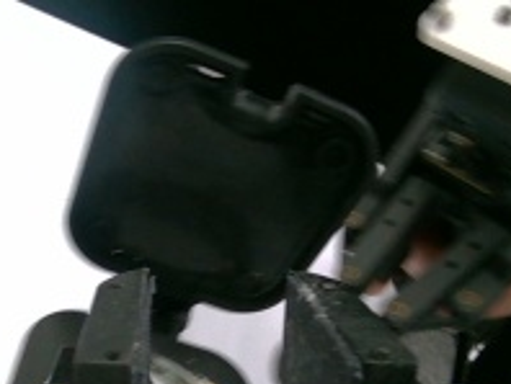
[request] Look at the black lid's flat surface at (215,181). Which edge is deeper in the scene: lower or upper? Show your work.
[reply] Normal (right, down, forward): x=-0.06, y=0.44, z=-0.89
Result: the lower edge
